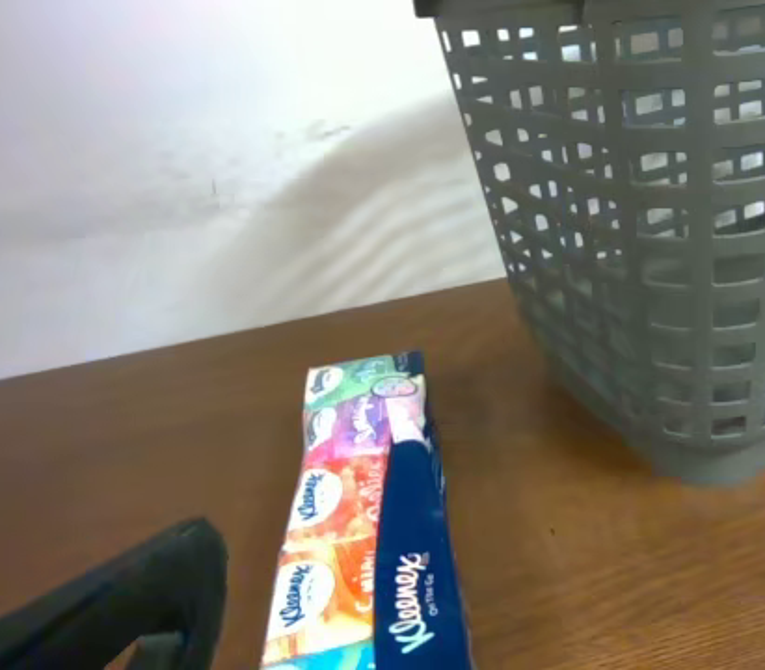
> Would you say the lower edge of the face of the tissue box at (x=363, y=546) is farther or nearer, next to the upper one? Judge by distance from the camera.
Nearer
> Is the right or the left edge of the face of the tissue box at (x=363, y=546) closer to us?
Right
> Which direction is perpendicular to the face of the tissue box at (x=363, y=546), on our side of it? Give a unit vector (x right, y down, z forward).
(-0.22, -0.85, -0.47)
